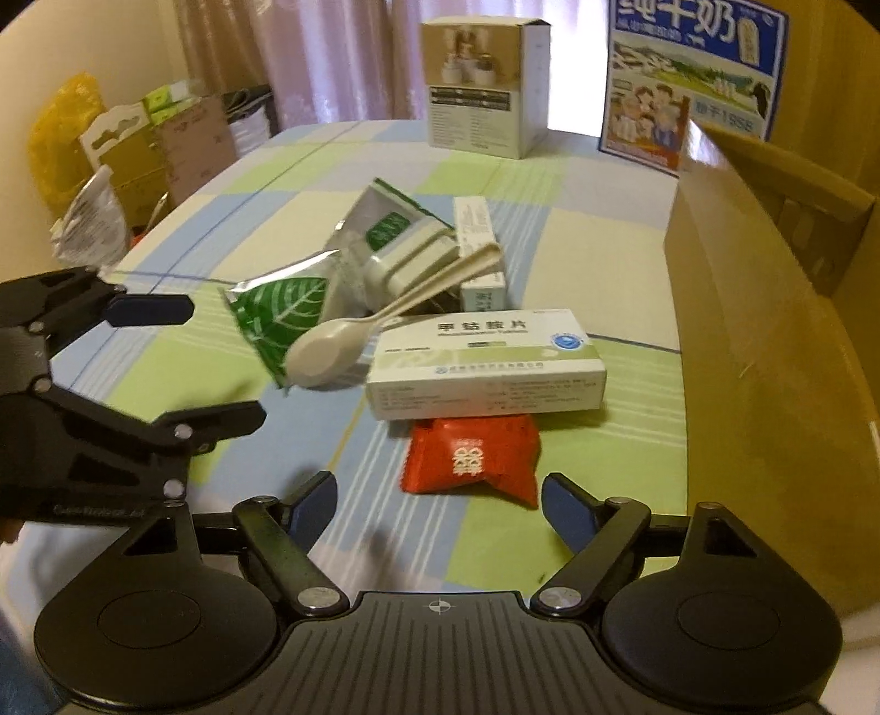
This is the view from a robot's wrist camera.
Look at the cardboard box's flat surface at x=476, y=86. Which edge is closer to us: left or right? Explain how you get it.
Normal (right, down, forward): [-0.47, 0.67, -0.57]
Result: Right.

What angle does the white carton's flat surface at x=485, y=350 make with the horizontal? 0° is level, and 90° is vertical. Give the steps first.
Normal (right, down, forward): [-0.06, -0.85, -0.53]
Up: [-0.06, -0.66, -0.75]
Result: 16°.

